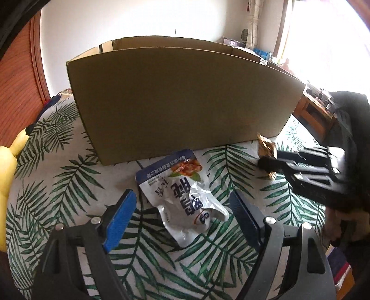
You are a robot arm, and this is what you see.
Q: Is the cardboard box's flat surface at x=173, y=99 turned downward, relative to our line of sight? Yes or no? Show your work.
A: Normal (right, down, forward): [0.31, 0.75, -0.58]
Result: yes
